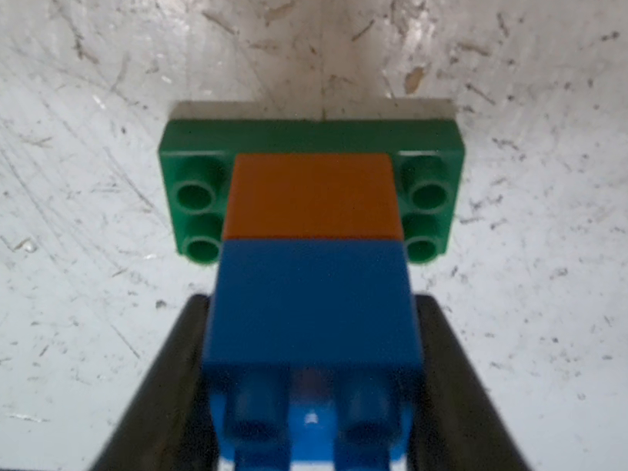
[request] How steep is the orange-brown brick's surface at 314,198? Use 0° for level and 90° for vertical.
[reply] 87°.
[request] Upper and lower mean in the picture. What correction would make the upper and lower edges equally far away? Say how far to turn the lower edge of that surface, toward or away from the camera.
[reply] Turn it away from the camera by 39°.
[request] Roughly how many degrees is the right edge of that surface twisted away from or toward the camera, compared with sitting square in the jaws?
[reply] Toward by 1°.
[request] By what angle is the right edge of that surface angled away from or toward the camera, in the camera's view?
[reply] Toward by 2°.
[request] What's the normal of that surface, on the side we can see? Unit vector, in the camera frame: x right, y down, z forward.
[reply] (-0.02, -0.58, -0.81)
